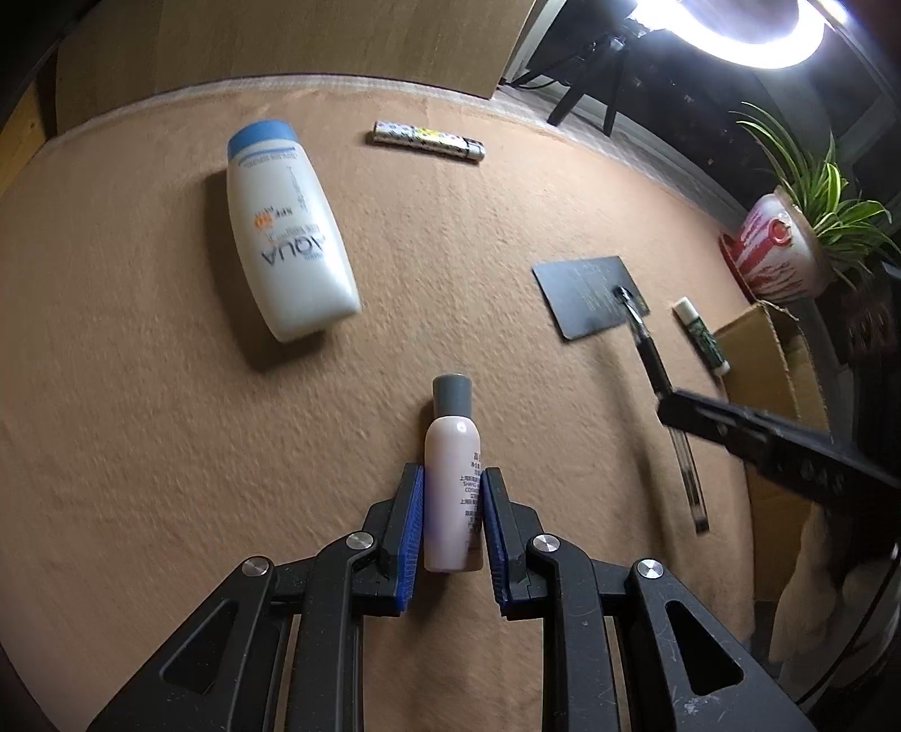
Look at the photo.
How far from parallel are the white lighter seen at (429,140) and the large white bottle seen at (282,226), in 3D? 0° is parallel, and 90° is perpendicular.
66 degrees
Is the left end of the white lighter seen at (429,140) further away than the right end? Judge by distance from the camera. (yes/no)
no
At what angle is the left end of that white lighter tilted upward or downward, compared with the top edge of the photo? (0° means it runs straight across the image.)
up by 12 degrees
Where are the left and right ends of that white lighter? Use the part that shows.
(372,130) and (485,154)
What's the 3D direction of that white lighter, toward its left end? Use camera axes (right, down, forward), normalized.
x=-0.95, y=-0.08, z=-0.32
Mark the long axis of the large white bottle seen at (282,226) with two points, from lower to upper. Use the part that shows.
(314,333) and (260,120)
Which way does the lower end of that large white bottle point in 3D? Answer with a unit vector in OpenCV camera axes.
x=0.41, y=0.90, z=-0.15
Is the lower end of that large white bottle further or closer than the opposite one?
closer
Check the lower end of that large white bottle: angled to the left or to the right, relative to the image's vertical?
right
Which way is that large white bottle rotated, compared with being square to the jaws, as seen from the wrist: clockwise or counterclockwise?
CCW
